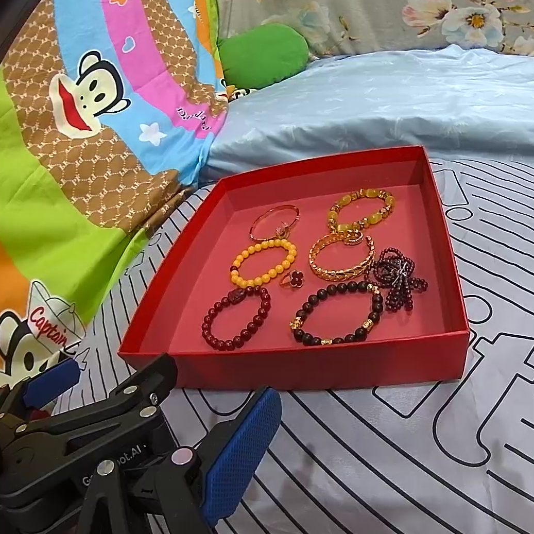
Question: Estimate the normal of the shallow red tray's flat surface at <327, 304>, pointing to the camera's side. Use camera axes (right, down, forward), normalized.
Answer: (-0.37, -0.72, -0.59)

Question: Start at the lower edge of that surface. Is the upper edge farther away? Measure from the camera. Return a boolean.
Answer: True

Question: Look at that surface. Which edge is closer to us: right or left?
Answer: Right

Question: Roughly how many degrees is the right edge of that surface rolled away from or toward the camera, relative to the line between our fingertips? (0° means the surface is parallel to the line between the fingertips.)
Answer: 4° toward

